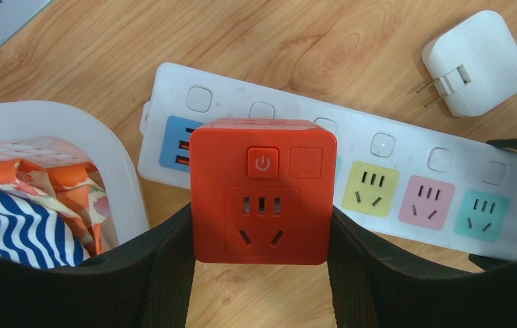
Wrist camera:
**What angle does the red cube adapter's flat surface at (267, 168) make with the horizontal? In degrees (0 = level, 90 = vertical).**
5°

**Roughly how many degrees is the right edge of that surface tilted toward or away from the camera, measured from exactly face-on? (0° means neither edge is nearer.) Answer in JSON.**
{"direction": "none", "degrees": 0}

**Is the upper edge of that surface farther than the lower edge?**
nope

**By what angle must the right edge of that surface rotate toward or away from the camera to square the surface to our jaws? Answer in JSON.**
{"turn": "none", "degrees": 0}

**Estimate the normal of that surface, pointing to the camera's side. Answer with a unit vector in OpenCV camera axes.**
(-0.03, 0.18, -0.98)

